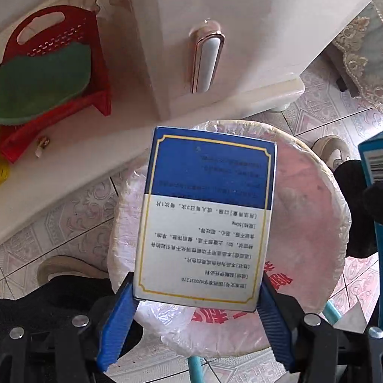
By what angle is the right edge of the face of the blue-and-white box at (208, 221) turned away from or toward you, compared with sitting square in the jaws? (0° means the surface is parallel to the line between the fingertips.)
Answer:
1 degree toward me
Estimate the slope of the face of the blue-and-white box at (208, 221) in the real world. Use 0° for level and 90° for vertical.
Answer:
4 degrees
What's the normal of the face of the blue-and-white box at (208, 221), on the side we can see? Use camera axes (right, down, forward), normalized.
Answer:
[-0.02, -0.12, -0.99]
